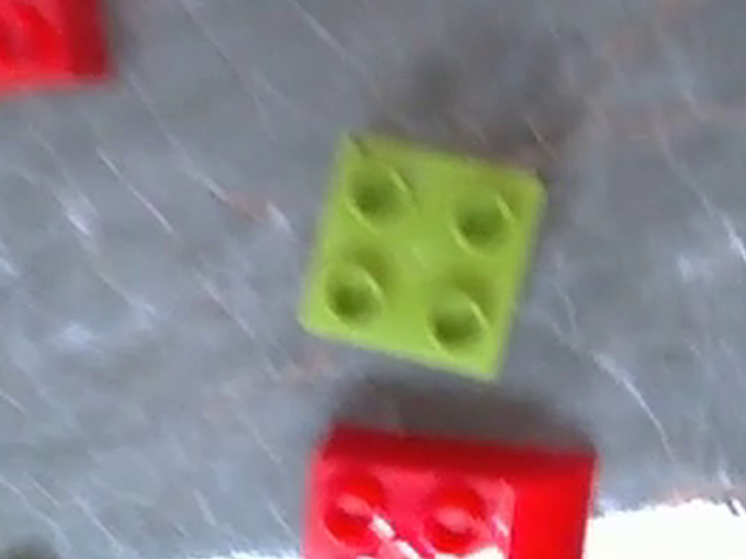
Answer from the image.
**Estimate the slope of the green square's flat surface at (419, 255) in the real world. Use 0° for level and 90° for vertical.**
1 degree

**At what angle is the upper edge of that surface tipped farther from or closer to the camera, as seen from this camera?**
8 degrees closer to the camera

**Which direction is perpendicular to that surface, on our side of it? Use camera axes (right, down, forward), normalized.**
(-0.13, 0.16, -0.98)

